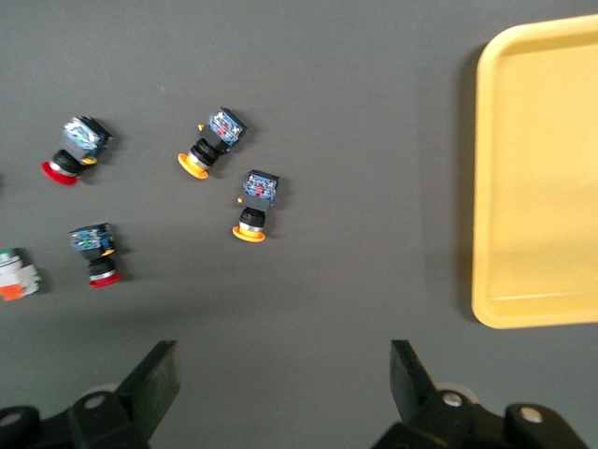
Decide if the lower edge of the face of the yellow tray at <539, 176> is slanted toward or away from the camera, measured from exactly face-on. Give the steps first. Normal (right, down, forward): x=-0.06, y=0.30, z=-0.95
Result: away from the camera
